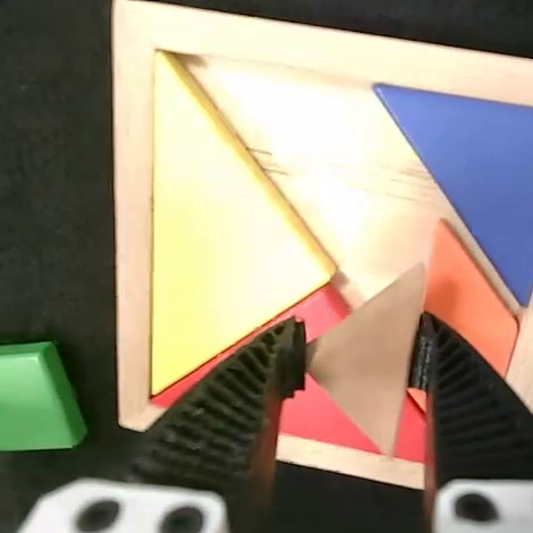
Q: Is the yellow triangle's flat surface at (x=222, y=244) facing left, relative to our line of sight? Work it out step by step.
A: Normal (right, down, forward): (-0.30, 0.32, -0.90)
Result: Yep.
